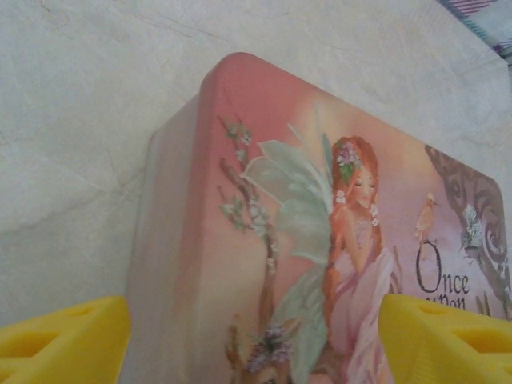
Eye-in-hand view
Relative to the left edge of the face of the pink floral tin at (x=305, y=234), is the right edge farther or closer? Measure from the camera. farther
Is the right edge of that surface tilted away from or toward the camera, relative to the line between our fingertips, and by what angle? 34° away from the camera
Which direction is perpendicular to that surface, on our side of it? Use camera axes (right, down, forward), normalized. [0.58, -0.13, -0.81]
